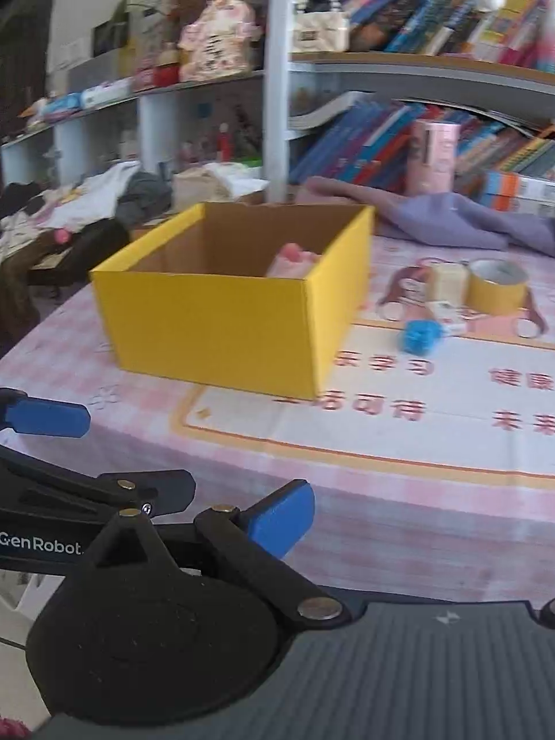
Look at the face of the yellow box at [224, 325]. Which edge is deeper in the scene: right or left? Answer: left
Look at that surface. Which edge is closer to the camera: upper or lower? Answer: upper
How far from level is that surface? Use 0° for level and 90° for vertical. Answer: 89 degrees
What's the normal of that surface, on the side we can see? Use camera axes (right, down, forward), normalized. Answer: (-0.36, 0.61, -0.71)
